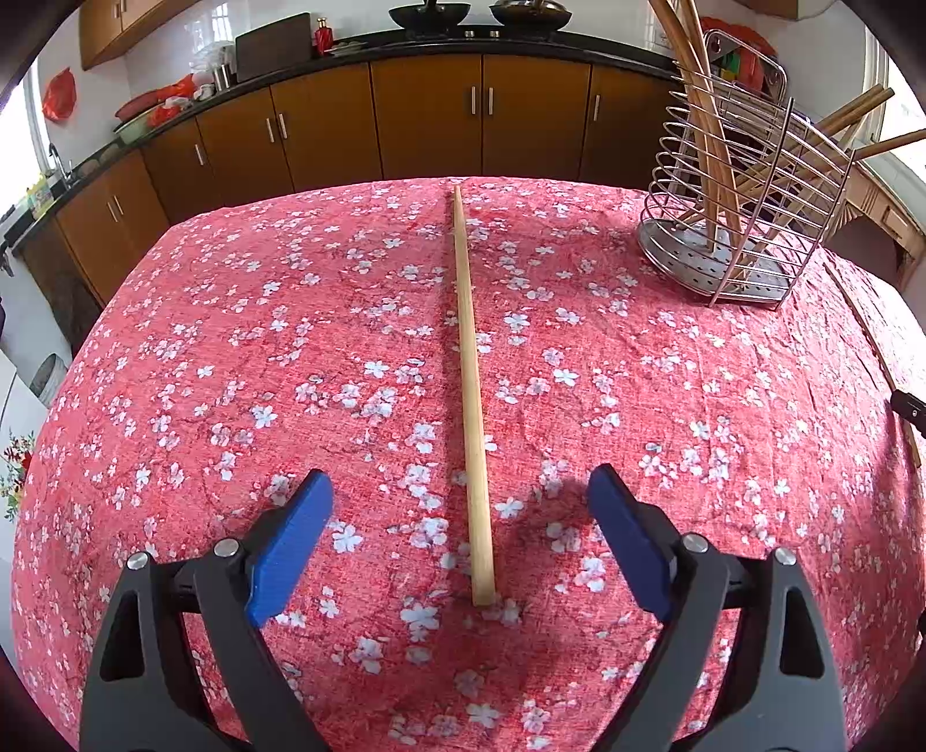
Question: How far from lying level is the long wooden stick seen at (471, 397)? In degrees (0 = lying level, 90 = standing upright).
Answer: 0 degrees.

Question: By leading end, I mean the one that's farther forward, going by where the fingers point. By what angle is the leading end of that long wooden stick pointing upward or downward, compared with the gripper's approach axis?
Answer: Upward by 38 degrees.

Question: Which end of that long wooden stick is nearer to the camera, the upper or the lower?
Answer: The lower end.

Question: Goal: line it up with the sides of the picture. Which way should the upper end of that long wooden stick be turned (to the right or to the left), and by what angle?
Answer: Turn it to the right by 4 degrees.

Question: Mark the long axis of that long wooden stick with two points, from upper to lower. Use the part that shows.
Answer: (456, 186) and (484, 606)

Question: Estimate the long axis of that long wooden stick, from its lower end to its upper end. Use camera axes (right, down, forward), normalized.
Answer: [-0.04, -0.81, 0.59]

